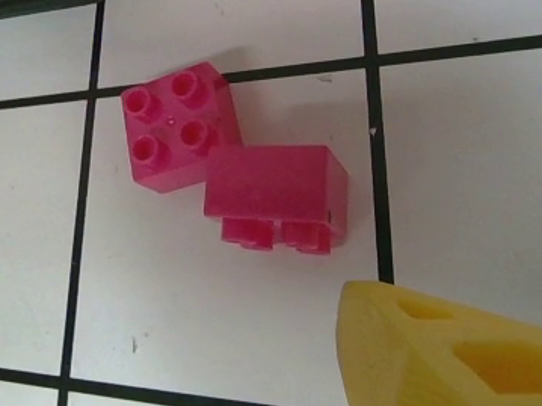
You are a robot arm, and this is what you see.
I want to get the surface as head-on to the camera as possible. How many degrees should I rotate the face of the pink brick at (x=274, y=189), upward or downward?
turn it down by 10°

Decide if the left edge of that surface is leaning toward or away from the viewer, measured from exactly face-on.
away

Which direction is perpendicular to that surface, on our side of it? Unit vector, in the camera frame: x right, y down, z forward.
[-0.26, -0.14, -0.95]

